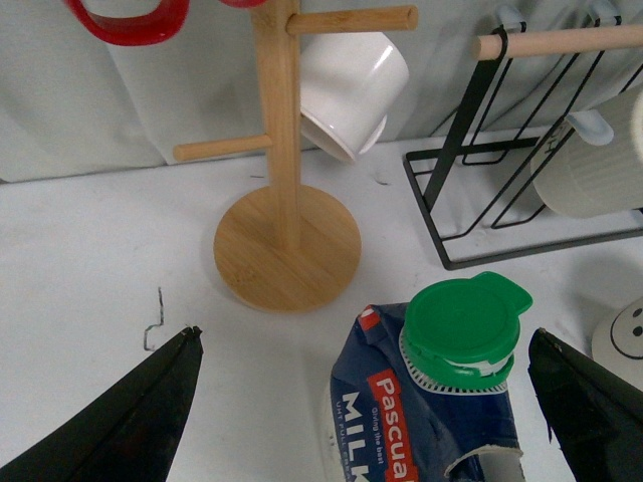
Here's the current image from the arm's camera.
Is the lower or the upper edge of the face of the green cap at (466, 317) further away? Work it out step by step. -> Normal (right, down, forward): (-0.23, -0.73, -0.65)
Result: The upper edge
